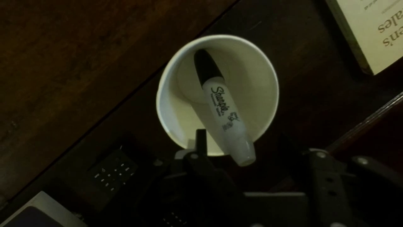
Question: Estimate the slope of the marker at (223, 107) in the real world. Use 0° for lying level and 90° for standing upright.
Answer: 55°

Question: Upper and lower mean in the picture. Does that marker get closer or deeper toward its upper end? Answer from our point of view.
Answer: deeper

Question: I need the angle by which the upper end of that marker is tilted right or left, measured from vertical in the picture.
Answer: 23° left

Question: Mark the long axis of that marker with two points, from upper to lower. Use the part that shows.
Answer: (199, 50) and (247, 165)

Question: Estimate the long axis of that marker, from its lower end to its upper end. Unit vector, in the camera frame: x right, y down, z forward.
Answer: [-0.25, -0.75, 0.61]

